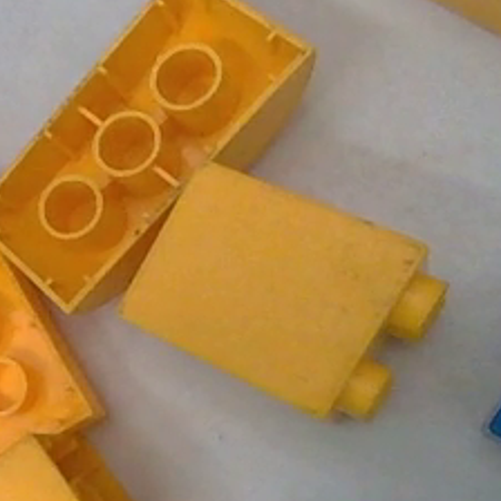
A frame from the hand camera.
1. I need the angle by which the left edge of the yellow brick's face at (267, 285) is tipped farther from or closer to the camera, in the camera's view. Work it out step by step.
Normal (right, down, forward): x=-0.14, y=-0.17, z=-0.98
Result: farther from the camera by 7°
